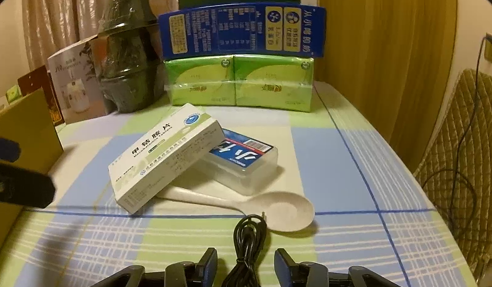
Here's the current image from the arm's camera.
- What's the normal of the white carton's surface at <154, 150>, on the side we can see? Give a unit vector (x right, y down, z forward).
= x=-0.29, y=-0.71, z=-0.65
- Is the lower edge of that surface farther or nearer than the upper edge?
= Nearer.
